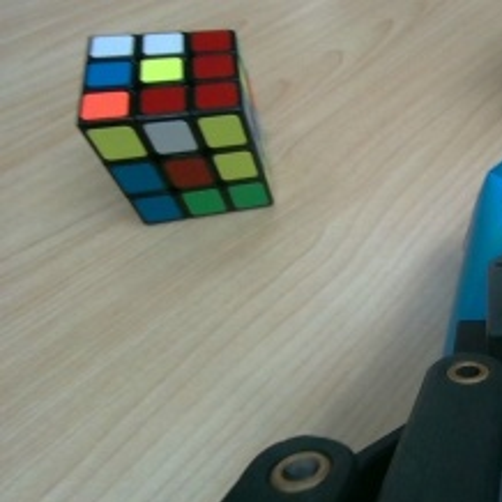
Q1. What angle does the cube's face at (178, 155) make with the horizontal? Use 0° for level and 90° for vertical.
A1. 89°

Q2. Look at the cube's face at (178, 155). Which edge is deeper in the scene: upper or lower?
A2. the lower edge

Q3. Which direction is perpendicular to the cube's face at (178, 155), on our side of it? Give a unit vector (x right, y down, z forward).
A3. x=0.06, y=0.78, z=-0.63

